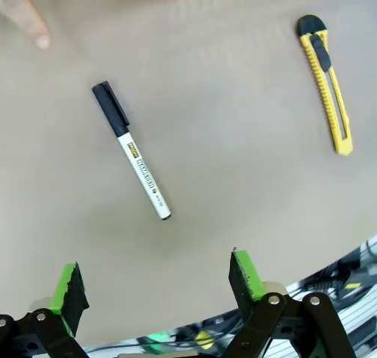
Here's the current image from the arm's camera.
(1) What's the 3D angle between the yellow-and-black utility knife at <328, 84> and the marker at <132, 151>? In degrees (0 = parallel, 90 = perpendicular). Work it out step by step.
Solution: Ends: lower <345, 155>; upper <303, 16>
Axis, upper to lower (right, down, forward): (0.33, 0.90, 0.27)
Other ends: upper <98, 84>; lower <166, 219>
Other axis, lower to upper: (-0.40, -0.87, -0.27)
Result: 5°
